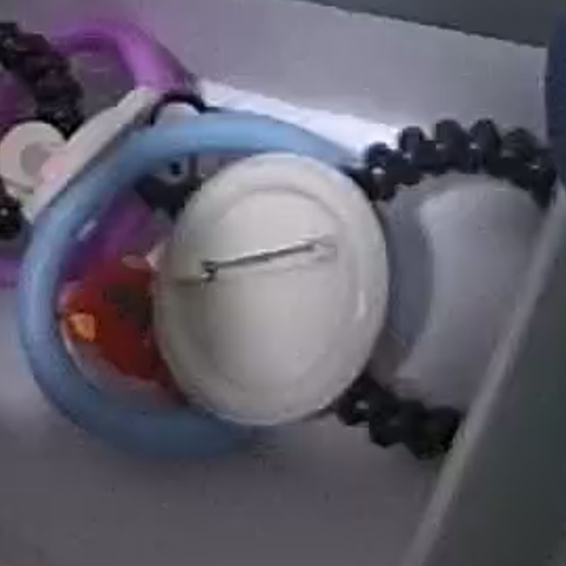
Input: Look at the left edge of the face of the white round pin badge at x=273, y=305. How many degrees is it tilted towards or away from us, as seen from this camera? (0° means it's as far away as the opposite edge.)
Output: away by 31°
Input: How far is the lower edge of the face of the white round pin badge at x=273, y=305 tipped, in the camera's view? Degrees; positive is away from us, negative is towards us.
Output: -4
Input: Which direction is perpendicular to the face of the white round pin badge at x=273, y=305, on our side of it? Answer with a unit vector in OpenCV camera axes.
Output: (-0.51, -0.08, -0.86)
